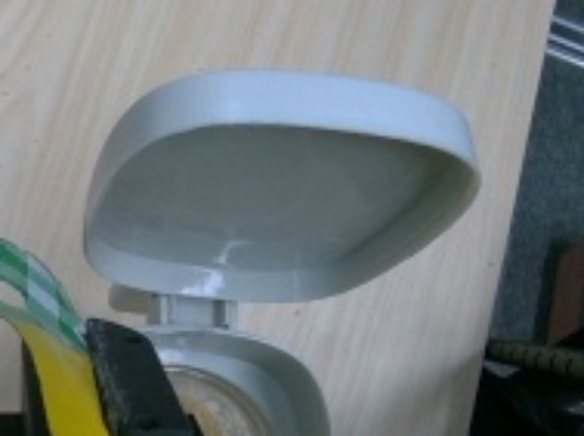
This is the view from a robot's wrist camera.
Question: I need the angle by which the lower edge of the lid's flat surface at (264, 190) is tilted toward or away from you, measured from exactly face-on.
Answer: 61 deg away

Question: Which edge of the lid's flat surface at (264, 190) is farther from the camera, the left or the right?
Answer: right

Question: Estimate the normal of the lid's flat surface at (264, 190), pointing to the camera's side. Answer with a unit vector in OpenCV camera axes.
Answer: [0.11, 0.89, -0.45]

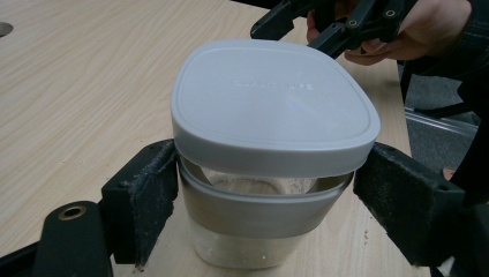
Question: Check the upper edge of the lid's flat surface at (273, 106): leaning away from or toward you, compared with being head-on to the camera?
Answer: away

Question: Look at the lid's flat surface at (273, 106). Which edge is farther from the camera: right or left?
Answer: right

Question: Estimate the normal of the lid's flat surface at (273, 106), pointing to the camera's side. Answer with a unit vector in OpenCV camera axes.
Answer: [0.09, -0.70, -0.71]

